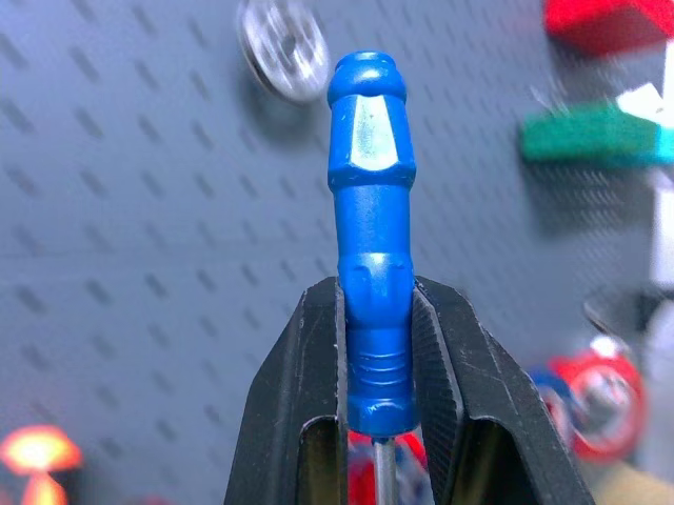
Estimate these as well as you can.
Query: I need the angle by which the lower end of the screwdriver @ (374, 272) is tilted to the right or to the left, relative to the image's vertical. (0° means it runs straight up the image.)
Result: Right by 3 degrees.
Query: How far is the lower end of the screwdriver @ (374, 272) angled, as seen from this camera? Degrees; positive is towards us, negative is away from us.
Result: 1
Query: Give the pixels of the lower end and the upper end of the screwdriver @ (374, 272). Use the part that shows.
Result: (385, 504) and (362, 51)
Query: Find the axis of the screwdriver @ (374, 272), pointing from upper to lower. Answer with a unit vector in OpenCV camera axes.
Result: x=0.05, y=1.00, z=-0.06
